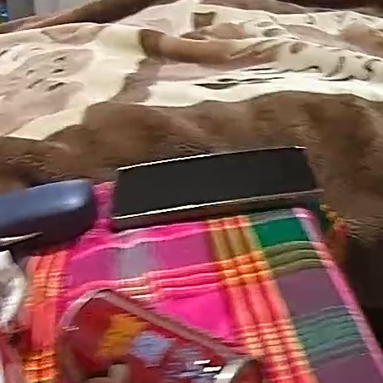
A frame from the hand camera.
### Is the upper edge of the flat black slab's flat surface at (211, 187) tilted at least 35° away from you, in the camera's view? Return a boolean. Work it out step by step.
Normal (right, down, forward): [-0.09, -0.83, -0.55]
Result: true

